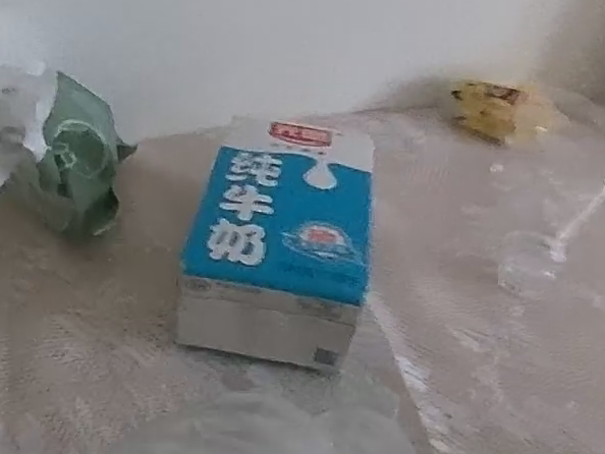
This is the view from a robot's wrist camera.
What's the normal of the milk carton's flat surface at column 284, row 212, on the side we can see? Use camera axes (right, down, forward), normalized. x=0.17, y=-0.75, z=-0.64
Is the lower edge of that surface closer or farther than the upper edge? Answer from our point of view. closer
